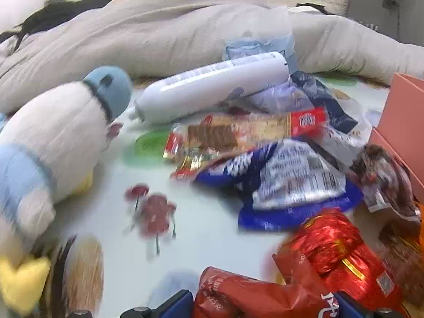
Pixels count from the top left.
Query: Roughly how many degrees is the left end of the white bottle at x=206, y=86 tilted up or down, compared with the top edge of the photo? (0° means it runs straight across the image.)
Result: down by 18 degrees
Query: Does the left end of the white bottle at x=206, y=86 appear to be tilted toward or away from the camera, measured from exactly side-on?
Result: toward
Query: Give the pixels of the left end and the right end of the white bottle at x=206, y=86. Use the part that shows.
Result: x=129, y=116 and x=287, y=65
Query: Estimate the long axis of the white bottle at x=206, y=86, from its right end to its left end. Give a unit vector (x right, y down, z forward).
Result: x=-0.90, y=0.37, z=-0.22
